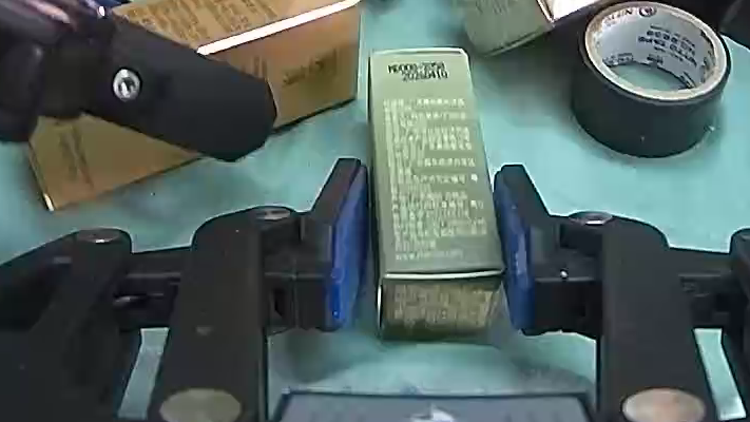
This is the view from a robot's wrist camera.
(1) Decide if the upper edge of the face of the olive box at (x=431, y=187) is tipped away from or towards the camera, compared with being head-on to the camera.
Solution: away
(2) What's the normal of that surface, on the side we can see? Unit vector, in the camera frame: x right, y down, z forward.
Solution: [-0.05, -0.58, -0.81]
